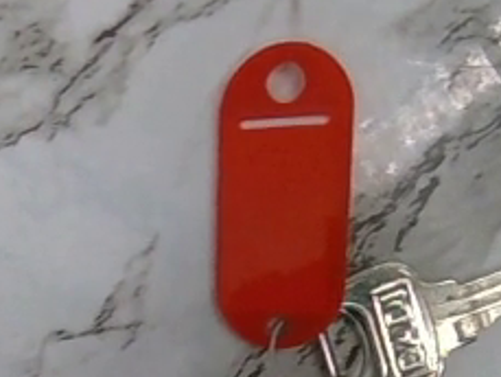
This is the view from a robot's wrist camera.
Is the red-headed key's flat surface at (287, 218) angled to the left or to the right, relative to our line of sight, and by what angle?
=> right by 2 deg
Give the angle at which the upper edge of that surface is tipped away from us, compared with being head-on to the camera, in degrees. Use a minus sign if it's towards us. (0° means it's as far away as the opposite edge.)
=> 4
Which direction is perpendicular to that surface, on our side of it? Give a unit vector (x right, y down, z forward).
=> (-0.01, -0.09, -1.00)
